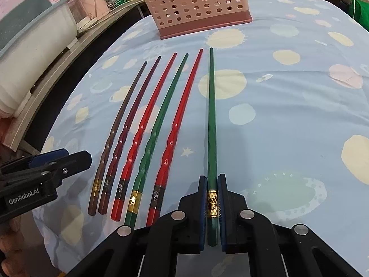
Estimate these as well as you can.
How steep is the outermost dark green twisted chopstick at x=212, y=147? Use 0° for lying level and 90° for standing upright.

2 degrees

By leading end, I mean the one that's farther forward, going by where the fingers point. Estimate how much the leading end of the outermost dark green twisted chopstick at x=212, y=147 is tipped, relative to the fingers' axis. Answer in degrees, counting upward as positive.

41

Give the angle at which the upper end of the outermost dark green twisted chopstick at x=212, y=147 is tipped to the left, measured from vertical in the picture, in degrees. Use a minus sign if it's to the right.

0

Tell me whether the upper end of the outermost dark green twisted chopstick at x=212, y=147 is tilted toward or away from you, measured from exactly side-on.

away

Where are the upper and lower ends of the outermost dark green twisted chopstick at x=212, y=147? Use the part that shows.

x=211, y=47 and x=213, y=246

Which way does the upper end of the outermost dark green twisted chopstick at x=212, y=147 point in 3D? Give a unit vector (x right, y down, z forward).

(0.08, -0.83, 0.56)

